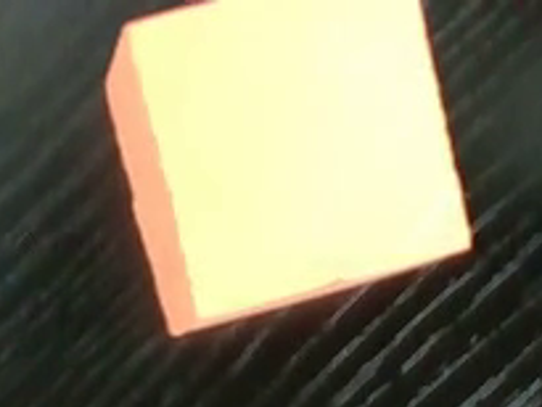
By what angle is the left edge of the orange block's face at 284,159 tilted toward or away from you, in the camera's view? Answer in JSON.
{"direction": "toward", "degrees": 9}
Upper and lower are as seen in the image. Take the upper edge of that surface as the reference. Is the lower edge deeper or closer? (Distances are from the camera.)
closer
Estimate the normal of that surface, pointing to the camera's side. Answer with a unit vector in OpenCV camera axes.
x=0.15, y=-0.16, z=-0.98
